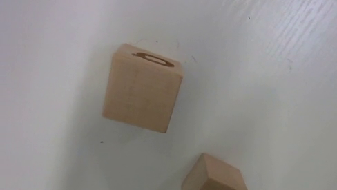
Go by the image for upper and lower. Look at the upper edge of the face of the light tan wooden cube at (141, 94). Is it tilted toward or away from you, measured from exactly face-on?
toward
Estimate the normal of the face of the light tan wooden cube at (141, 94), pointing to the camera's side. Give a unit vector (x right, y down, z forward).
[-0.01, 0.26, -0.97]
